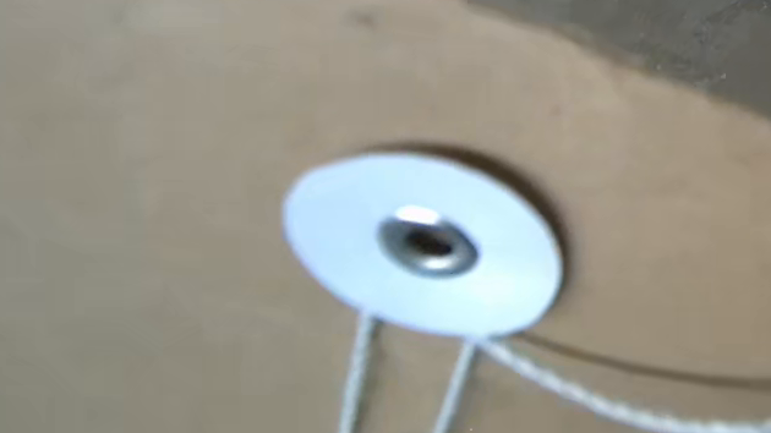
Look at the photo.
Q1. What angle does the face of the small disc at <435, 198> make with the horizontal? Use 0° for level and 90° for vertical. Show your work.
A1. Normal (right, down, forward): x=-0.38, y=0.74, z=-0.56
Up: x=-0.54, y=-0.41, z=-0.74
Result: 72 degrees

